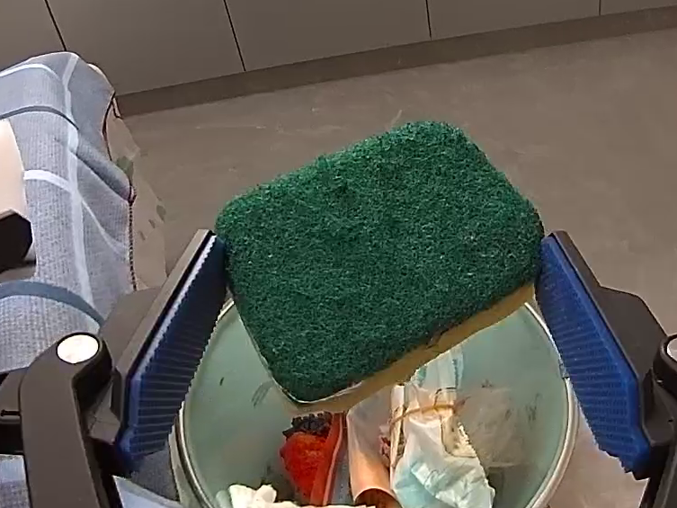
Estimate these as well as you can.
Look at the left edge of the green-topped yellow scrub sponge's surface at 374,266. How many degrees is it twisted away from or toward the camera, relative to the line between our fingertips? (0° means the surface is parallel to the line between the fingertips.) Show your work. Normal (right, down, forward): [-0.11, -0.50, -0.86]
Line between the fingertips: [1.00, 0.01, -0.06]
Result: 3° away
